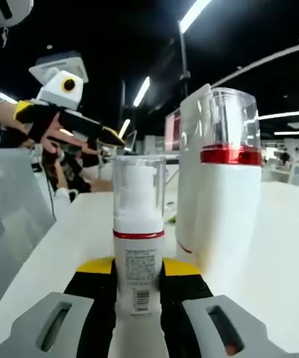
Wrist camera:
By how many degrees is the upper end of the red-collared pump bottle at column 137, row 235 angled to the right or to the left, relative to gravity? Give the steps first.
Ends: upper column 136, row 156; lower column 139, row 314
Axis, lower to upper (right, down, forward): x=-0.01, y=-1.00, z=0.00
Up: x=-0.01, y=-0.99, z=-0.13
Result: To the right by 1°

